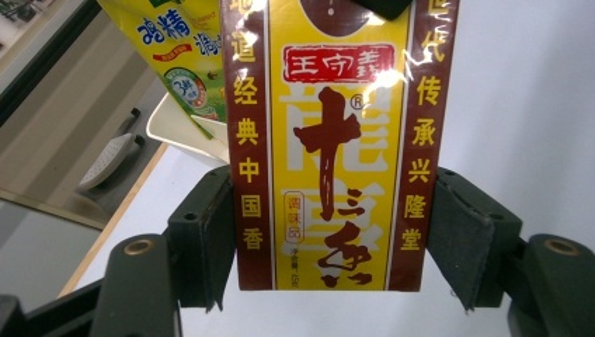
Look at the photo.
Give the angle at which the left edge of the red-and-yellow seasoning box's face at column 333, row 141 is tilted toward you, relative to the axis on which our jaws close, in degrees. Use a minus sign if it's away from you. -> -3
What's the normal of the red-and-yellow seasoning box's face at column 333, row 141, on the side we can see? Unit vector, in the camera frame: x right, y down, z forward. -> [-0.05, 0.17, -0.98]
